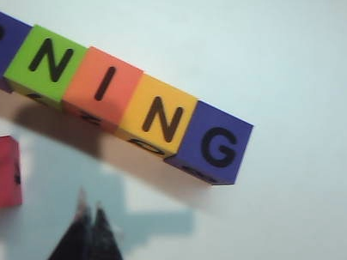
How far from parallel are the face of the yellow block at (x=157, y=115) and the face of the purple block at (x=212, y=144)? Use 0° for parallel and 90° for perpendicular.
1°
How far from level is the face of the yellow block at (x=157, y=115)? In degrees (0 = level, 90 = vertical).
1°
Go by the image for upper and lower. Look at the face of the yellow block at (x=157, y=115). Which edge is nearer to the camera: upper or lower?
The lower edge
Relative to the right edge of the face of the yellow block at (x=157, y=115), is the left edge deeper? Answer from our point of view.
No
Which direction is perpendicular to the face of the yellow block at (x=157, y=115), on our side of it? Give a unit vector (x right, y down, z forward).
[0.24, -0.13, -0.96]
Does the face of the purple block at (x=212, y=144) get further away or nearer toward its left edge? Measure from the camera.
Nearer
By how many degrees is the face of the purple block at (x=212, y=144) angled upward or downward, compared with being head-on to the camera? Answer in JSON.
{"direction": "up", "degrees": 6}
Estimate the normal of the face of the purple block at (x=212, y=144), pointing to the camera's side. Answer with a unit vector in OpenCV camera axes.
[0.23, -0.13, -0.96]
